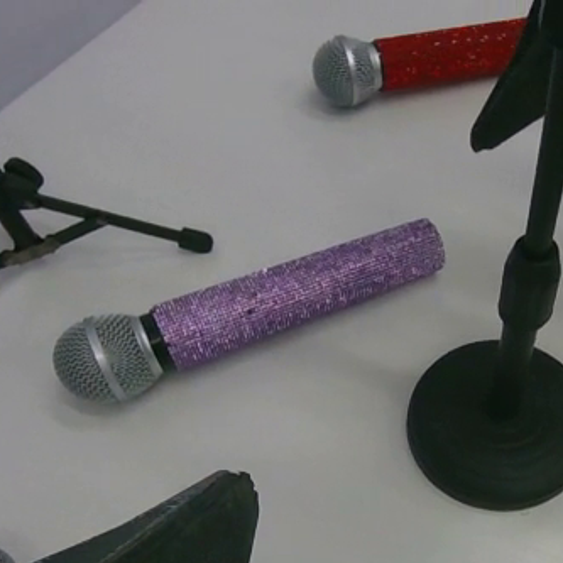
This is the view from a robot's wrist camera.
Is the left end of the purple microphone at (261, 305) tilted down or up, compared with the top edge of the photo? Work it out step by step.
Ends: left (60, 379); right (441, 240)
Result: down
